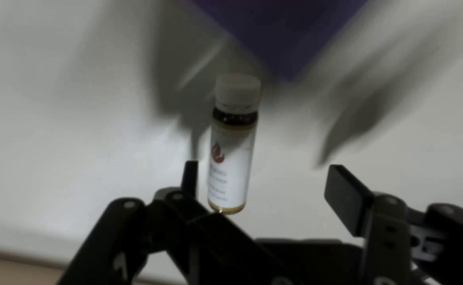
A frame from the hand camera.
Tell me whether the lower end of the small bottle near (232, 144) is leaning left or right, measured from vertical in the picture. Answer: Left
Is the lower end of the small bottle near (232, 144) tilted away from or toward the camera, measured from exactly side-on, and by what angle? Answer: Away by 26 degrees
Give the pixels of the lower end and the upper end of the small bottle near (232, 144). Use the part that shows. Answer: (220, 213) and (244, 74)
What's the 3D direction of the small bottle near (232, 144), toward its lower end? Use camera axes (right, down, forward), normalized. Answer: x=-0.15, y=0.90, z=0.40
